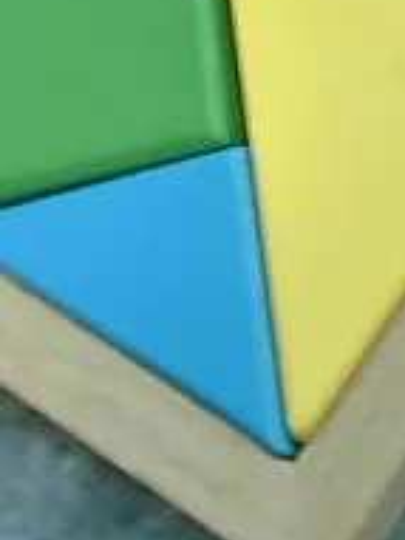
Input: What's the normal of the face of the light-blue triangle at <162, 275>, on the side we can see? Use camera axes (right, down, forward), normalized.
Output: x=-0.51, y=-0.09, z=-0.85
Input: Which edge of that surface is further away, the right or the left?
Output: Left.
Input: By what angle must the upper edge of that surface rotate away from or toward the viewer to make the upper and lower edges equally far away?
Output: Turn it toward the viewer by 6°.
